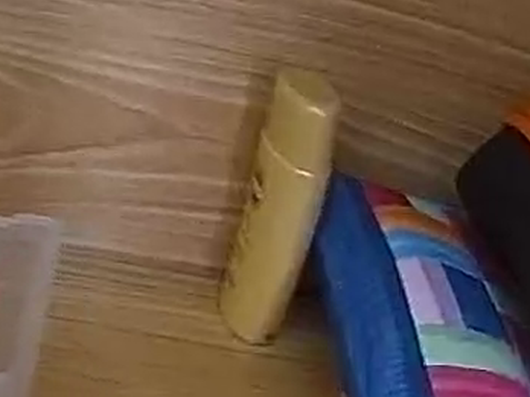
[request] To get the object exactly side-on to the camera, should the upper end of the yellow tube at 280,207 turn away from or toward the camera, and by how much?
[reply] turn it away from the camera by 26 degrees
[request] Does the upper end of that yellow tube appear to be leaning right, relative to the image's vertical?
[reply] yes
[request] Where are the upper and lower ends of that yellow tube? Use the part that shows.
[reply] 312,72 and 240,340
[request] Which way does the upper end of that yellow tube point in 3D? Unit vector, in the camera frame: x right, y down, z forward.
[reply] (0.25, -0.87, -0.42)
